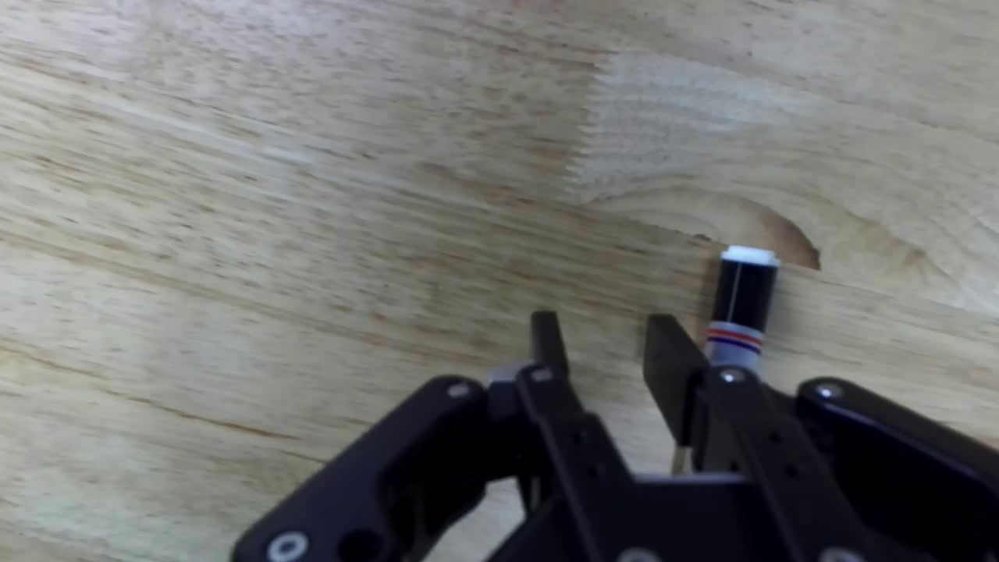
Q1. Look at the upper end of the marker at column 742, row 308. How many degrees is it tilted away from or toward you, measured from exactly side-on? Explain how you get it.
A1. Ends: upper column 754, row 248; lower column 730, row 368
Axis, lower to upper (right, down, forward): (0.16, -0.98, -0.08)
Result: toward me by 3°

